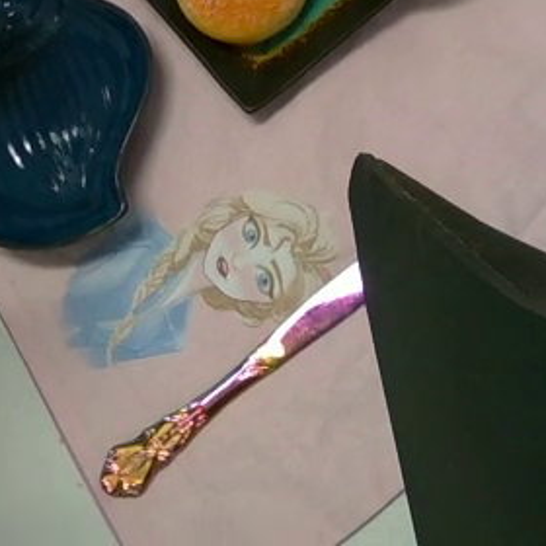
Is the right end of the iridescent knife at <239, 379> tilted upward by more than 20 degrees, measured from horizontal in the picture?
Yes.
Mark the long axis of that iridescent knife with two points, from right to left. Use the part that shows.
<366, 274> and <103, 491>
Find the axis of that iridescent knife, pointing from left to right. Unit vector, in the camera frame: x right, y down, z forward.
x=0.77, y=-0.63, z=-0.07
